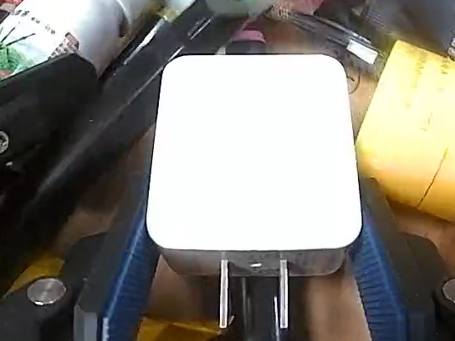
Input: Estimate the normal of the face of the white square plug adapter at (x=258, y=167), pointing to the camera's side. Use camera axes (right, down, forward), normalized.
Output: (-0.07, -0.43, -0.90)
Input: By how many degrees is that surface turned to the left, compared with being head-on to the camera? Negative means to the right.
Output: 2
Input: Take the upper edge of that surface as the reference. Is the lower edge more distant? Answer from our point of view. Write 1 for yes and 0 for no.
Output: 0
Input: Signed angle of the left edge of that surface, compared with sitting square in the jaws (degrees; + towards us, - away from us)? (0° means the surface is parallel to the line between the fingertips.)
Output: -2
